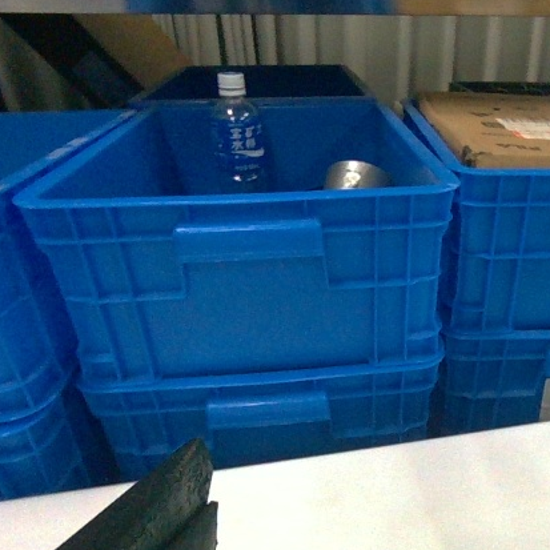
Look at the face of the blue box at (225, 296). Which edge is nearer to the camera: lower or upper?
the upper edge
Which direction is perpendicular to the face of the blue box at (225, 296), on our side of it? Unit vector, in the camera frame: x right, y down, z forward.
x=-0.02, y=0.46, z=-0.89
